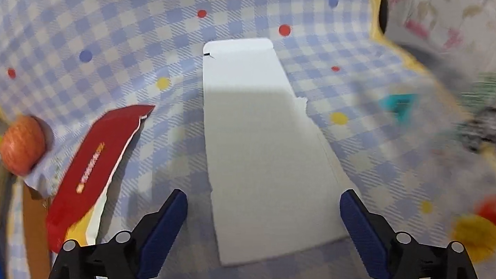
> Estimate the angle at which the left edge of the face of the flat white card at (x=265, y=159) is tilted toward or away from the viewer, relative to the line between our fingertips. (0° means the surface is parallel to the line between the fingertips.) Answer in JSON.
{"direction": "toward", "degrees": 2}
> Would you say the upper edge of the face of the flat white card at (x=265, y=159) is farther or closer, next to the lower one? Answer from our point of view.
farther
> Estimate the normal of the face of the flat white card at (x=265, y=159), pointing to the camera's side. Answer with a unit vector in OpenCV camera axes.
(-0.01, -0.59, -0.81)
